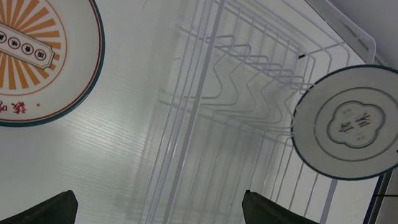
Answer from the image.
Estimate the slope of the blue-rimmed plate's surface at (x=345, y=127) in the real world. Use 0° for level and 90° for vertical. 64°
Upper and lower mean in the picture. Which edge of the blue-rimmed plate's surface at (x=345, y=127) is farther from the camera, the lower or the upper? upper
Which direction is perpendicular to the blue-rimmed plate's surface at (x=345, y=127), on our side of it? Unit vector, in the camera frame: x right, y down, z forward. (-0.46, -0.25, -0.85)
